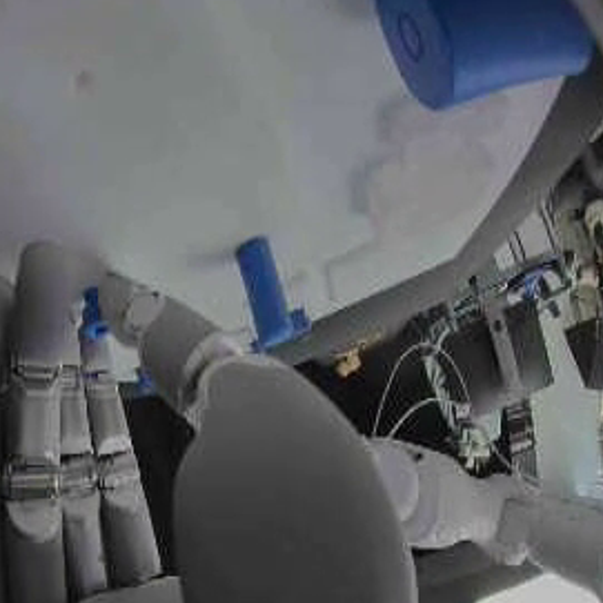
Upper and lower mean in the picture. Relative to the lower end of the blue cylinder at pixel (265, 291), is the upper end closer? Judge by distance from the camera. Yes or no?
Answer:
No.
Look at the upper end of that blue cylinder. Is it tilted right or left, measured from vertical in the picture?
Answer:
Left.
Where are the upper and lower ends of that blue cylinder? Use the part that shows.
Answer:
(251, 240) and (278, 343)
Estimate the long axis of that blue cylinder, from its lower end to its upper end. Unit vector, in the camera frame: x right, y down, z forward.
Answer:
(-0.30, -0.87, 0.38)
